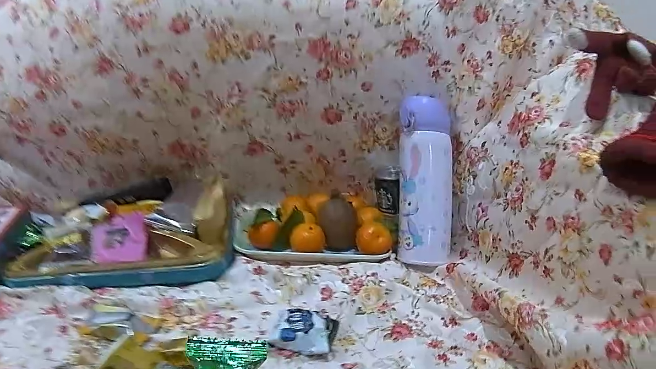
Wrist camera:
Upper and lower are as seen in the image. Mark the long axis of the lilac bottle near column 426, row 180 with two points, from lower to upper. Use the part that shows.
column 422, row 265 and column 423, row 96
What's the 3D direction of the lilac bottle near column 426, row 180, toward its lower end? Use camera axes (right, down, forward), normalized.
(-0.01, 1.00, -0.03)
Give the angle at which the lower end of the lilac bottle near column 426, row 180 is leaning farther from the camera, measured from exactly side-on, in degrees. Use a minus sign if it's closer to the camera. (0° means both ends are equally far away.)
-3
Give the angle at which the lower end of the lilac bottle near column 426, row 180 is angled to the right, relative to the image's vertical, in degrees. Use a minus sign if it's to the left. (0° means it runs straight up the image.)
0
